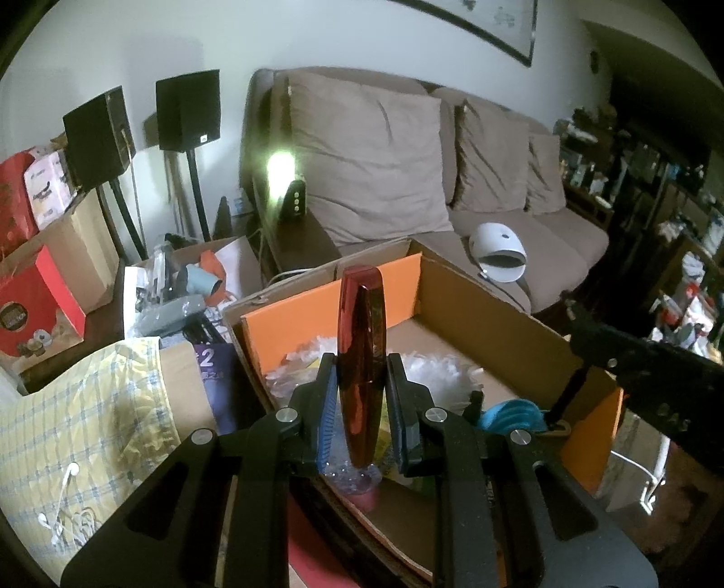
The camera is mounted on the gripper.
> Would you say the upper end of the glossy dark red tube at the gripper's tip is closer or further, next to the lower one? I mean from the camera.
closer
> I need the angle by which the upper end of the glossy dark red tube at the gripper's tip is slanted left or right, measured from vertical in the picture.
left by 1 deg
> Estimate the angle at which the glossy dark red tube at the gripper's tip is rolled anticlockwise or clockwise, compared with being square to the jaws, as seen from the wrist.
anticlockwise by 1 deg
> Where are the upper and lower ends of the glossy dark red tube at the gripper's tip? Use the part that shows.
(360, 266) and (362, 467)
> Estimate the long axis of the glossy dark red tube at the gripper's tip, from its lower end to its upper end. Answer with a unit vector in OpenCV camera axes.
x=-0.01, y=-0.98, z=-0.19
